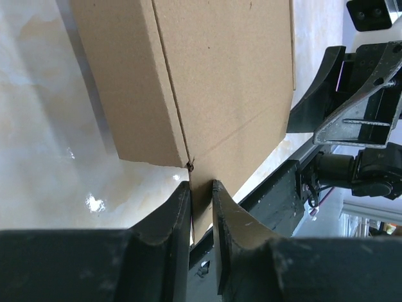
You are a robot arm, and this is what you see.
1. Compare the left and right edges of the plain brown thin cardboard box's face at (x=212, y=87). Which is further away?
right
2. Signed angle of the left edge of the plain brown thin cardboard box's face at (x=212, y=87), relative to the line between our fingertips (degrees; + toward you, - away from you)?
56
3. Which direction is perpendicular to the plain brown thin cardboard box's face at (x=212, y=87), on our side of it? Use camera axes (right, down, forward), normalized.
(0.82, 0.09, -0.57)
